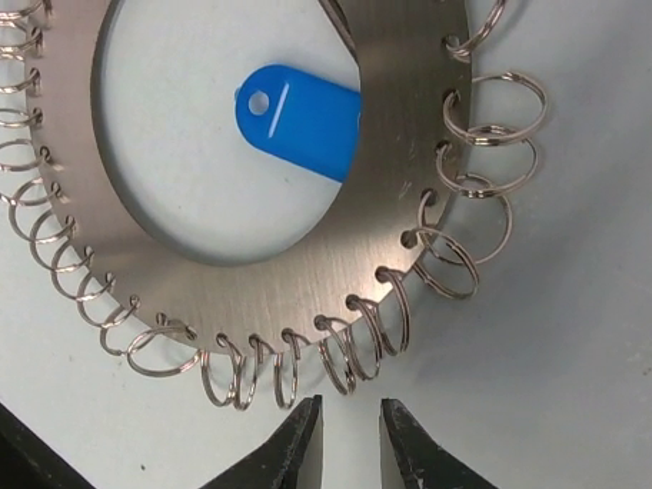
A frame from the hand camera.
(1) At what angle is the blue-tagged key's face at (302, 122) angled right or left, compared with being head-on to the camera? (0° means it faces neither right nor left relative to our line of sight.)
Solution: left by 20°
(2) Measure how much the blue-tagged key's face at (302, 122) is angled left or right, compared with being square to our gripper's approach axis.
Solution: left by 17°
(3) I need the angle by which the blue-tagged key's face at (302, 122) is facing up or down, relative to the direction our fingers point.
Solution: up by 34°
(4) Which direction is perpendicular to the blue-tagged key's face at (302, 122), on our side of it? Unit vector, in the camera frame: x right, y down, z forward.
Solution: [-0.30, 0.11, -0.95]
